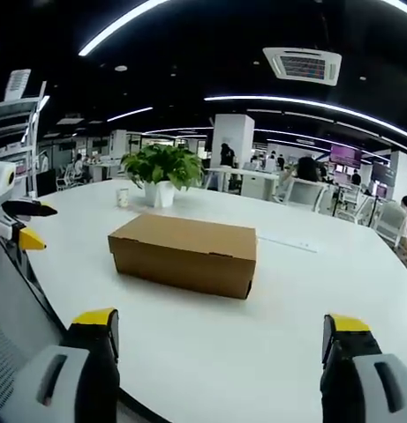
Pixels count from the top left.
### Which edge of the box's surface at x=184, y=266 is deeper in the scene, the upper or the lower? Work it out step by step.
Normal (right, down, forward): (-0.24, 0.31, -0.92)
Result: Lower

